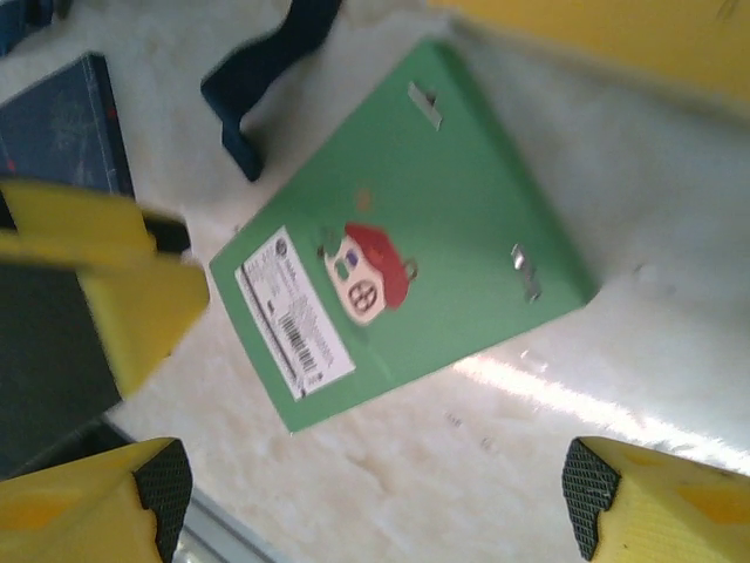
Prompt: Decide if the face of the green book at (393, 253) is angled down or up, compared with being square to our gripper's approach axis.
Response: Up.

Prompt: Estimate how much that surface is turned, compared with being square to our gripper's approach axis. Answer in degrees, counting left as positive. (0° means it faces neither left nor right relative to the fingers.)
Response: 37

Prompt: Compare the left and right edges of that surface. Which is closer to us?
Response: The right edge.

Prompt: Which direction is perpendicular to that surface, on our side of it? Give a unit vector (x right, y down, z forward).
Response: [-0.59, 0.19, -0.78]

